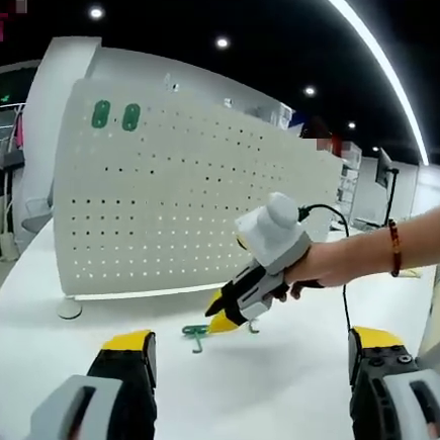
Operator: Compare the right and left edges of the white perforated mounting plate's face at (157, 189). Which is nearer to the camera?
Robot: The left edge.
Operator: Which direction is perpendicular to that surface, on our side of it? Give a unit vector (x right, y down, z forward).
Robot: x=0.48, y=0.25, z=-0.84
